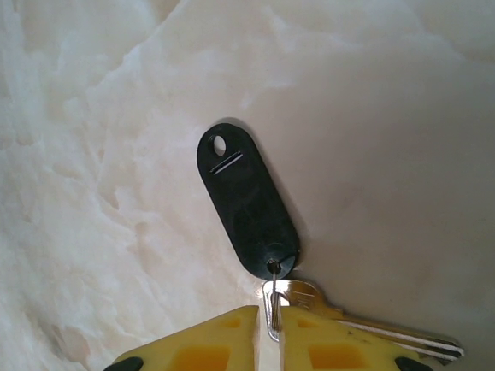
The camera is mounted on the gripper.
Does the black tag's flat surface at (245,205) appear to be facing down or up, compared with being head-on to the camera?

Down

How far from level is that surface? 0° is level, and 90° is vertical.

2 deg

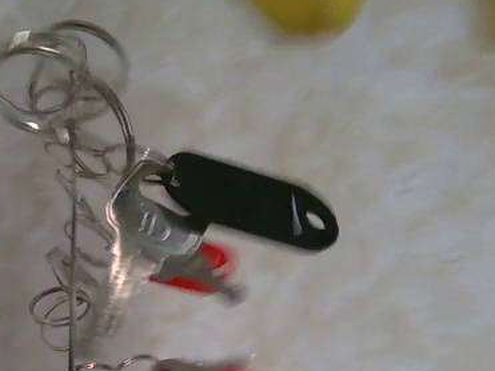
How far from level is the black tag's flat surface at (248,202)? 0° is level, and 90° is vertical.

38 deg

